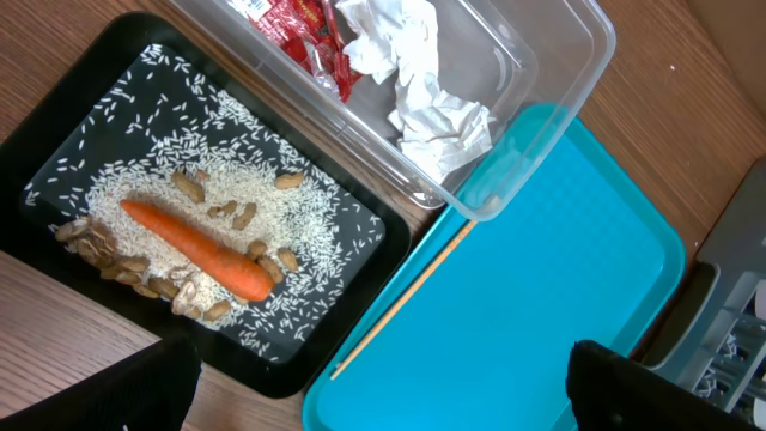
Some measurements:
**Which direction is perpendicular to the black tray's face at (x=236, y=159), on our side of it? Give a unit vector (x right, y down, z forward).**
x=0.30, y=0.11, z=-0.95

